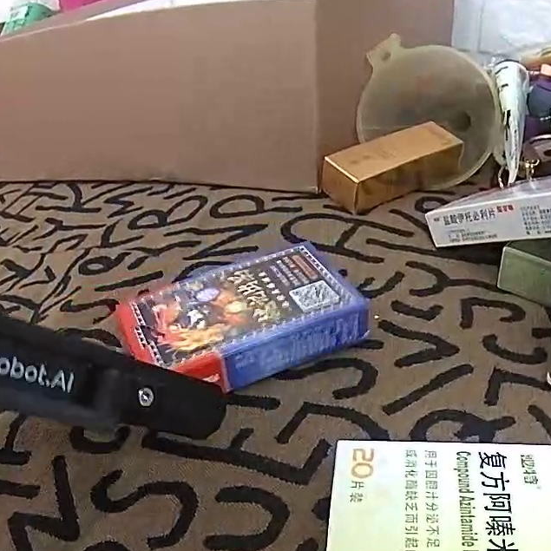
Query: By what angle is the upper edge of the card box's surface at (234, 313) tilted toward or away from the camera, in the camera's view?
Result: away from the camera by 55°
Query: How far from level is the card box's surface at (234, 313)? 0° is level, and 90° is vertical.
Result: 3°
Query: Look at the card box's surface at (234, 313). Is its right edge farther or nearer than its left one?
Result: nearer
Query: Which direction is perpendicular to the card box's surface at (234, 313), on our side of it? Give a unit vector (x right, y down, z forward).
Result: [-0.08, -0.84, -0.53]
